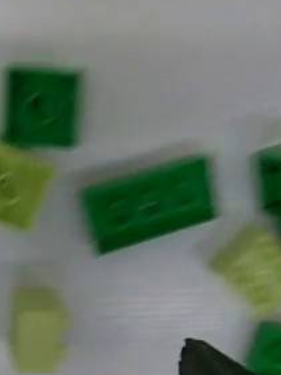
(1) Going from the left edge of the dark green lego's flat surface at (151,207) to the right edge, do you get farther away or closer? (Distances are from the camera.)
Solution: farther away
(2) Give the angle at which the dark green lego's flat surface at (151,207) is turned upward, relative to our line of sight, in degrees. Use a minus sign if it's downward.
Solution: -11
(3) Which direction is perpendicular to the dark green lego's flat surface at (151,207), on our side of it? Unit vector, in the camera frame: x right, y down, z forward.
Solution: (0.30, 0.15, -0.94)
